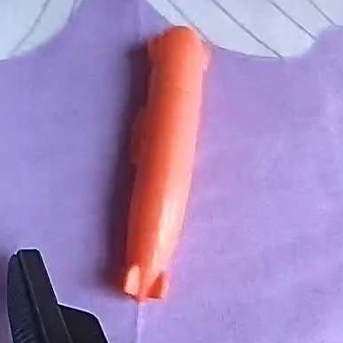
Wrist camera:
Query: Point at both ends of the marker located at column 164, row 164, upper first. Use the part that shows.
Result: column 179, row 25 and column 139, row 302
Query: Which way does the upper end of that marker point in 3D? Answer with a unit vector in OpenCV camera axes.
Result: [0.14, -0.96, 0.26]
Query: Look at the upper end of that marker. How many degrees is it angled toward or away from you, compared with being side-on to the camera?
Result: Away by 17 deg
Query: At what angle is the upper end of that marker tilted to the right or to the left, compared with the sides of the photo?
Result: Right by 8 deg
